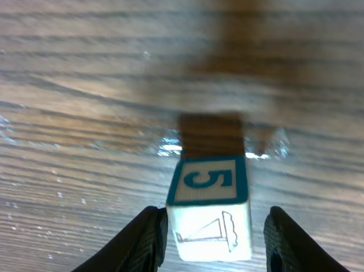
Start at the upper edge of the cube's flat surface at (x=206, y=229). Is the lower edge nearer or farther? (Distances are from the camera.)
Farther.
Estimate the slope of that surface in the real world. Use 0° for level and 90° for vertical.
8 degrees.
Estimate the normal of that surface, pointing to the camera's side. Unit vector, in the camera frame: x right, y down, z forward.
[-0.14, 0.36, -0.92]
